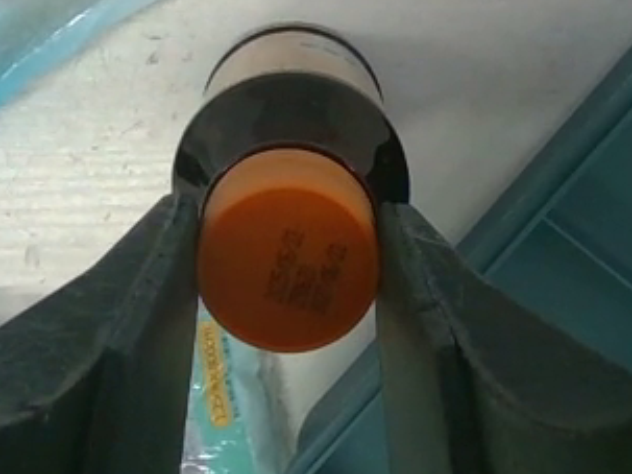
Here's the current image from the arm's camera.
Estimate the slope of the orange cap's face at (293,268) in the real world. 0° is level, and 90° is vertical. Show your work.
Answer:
Normal (right, down, forward): x=0.02, y=0.37, z=-0.93
Up: x=0.02, y=0.36, z=-0.93
Result: 1 deg
